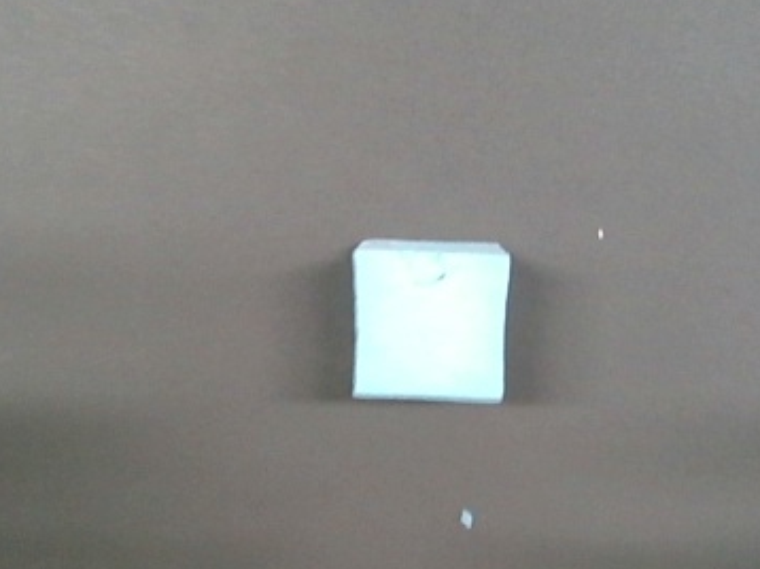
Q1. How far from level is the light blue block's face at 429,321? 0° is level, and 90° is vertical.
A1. 2 degrees

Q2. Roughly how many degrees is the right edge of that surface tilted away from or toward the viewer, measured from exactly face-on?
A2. away by 4 degrees

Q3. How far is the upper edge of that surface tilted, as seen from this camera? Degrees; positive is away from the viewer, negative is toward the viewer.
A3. -9

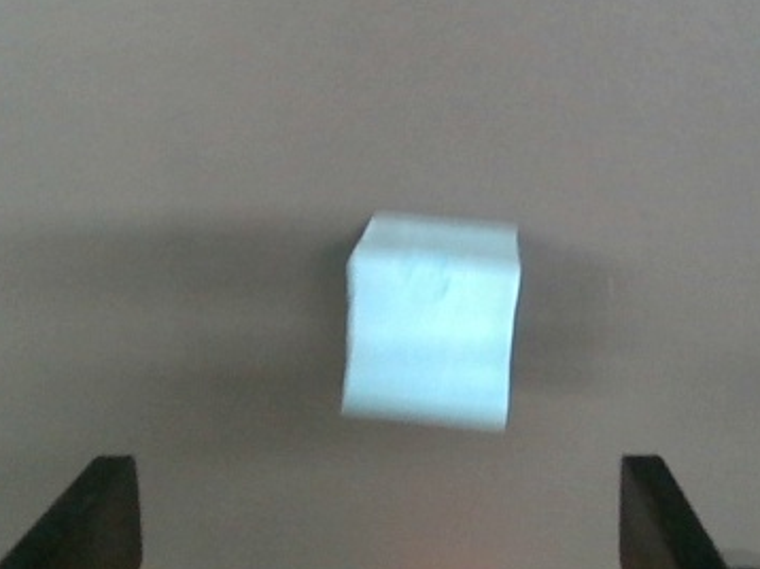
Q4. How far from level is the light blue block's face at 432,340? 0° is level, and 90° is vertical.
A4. 6 degrees

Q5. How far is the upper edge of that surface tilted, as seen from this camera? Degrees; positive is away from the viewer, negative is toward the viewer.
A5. -16

